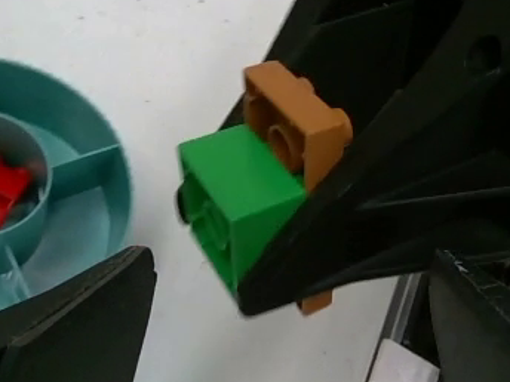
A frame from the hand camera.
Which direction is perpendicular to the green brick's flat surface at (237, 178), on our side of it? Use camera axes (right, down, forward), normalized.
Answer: (-0.07, -0.70, -0.71)
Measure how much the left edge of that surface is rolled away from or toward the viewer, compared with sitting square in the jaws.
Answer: 0 degrees
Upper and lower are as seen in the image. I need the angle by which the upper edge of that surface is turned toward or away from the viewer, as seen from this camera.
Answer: 46 degrees away from the viewer
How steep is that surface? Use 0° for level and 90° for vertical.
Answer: 35 degrees
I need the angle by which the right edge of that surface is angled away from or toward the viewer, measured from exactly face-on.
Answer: 8 degrees toward the viewer
